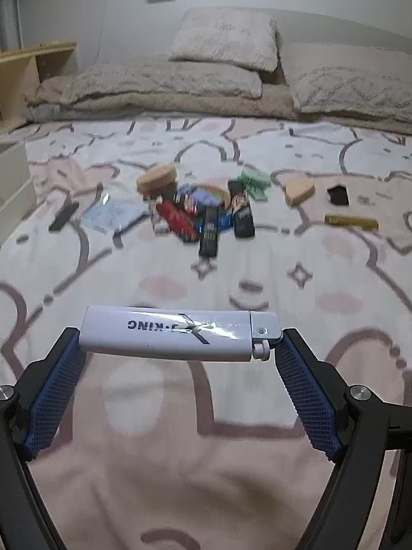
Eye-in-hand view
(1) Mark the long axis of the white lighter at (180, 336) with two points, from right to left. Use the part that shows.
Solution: (282, 336) and (79, 329)
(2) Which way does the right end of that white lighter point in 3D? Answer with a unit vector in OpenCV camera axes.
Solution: (1.00, 0.02, -0.01)
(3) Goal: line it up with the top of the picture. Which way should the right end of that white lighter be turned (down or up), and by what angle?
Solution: turn it 2° up
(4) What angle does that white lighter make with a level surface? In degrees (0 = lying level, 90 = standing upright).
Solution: 2°
